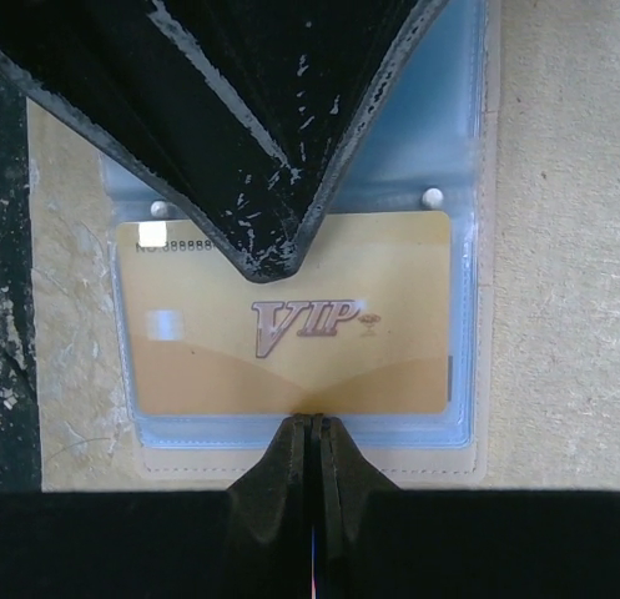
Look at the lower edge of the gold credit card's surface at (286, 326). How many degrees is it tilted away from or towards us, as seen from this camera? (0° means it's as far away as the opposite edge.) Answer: away from us by 17°
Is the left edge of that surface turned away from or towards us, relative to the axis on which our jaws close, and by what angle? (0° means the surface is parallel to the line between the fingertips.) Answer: away from us by 5°
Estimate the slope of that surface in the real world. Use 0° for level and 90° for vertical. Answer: 3°
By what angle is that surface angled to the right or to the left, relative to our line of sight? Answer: to the left by 8°
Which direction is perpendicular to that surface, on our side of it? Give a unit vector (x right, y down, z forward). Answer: (-0.10, 0.25, -0.96)
